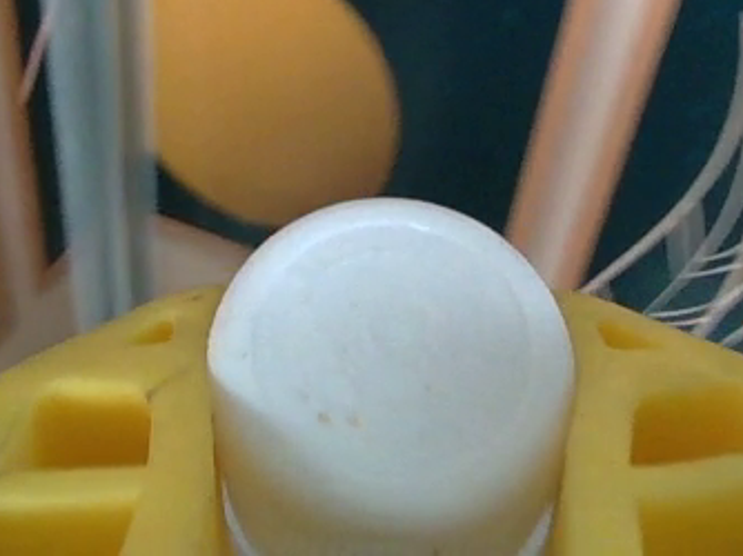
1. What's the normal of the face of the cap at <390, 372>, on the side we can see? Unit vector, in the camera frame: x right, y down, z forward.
(0.01, -0.55, -0.83)
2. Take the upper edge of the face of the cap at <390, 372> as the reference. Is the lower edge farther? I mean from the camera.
no
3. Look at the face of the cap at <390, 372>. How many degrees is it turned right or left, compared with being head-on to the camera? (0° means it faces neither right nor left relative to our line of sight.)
right by 1°
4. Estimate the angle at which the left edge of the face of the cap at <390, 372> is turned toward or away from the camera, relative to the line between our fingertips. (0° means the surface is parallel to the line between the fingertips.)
away from the camera by 1°
